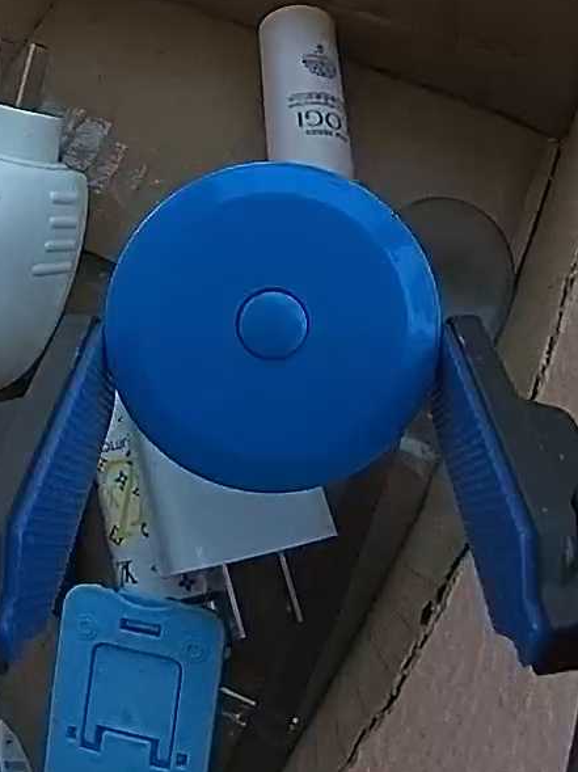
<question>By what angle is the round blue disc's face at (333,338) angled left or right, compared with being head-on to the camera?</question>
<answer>right by 4 degrees</answer>
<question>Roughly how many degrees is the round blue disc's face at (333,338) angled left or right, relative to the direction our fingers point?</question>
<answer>left by 1 degree</answer>
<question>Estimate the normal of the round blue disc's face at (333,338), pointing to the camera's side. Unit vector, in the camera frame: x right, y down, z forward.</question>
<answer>x=0.01, y=0.03, z=-1.00</answer>
